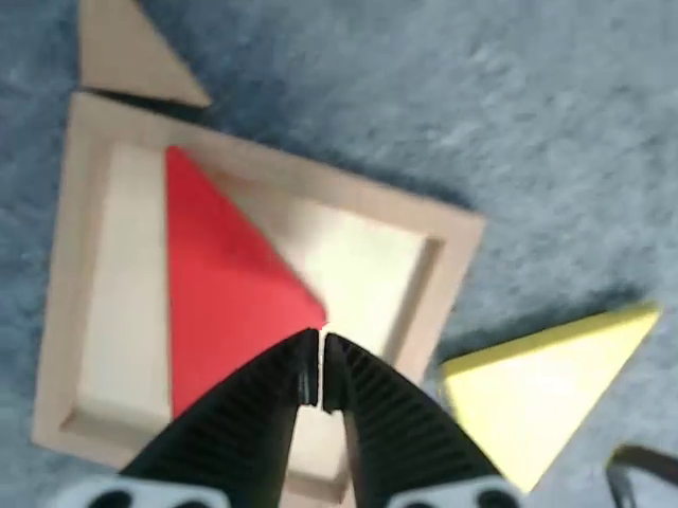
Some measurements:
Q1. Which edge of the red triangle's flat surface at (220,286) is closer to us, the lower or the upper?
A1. Upper.

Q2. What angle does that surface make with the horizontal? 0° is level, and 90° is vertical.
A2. 2°.

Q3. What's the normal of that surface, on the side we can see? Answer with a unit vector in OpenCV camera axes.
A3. x=-0.05, y=0.33, z=-0.94

